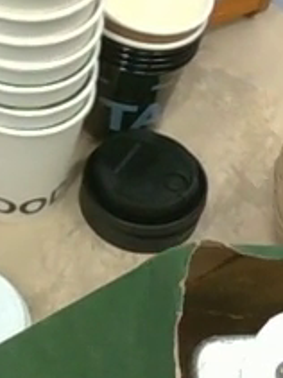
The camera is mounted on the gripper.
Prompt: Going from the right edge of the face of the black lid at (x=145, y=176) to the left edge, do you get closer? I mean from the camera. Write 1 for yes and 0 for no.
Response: 1

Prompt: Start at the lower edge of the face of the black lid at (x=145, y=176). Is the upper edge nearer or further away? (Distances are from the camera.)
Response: further away

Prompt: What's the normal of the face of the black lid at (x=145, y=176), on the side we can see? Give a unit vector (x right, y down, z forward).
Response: [0.13, -0.63, -0.77]

